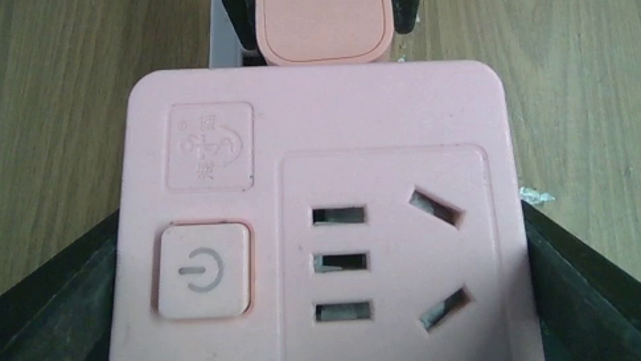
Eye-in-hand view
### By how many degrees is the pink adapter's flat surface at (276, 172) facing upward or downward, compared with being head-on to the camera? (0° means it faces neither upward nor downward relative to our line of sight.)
6° upward

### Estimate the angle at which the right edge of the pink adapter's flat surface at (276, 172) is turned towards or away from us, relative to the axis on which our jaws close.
2° away from us

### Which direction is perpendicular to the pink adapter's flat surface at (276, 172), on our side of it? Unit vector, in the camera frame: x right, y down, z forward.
(0.02, -0.10, -1.00)

